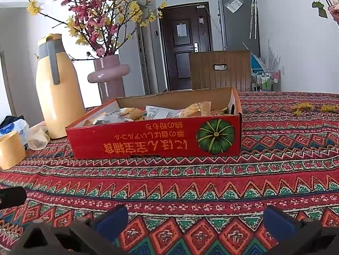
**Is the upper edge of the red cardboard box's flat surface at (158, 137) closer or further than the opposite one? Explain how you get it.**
Normal (right, down, forward): (-0.22, 0.42, -0.88)
Result: Closer

